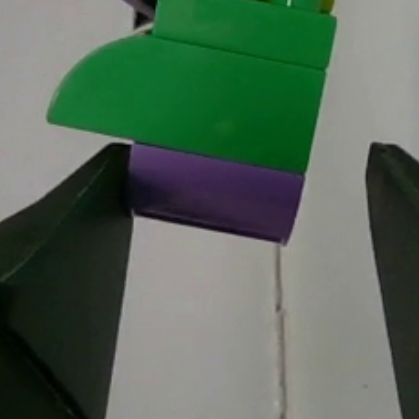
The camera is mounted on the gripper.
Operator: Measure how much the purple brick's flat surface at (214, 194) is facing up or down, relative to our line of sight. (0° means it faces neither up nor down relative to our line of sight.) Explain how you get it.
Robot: Normal (right, down, forward): [-0.17, 0.60, -0.78]
Result: 36 degrees down
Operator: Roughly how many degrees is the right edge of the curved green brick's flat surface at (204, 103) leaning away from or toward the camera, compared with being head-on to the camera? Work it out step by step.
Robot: Normal (right, down, forward): [-0.11, 0.31, -0.95]
Result: 7 degrees toward
